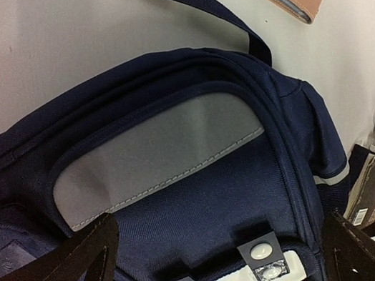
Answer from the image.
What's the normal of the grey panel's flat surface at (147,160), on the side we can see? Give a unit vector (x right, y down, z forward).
[0.06, 0.11, -0.99]
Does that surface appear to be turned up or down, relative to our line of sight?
down
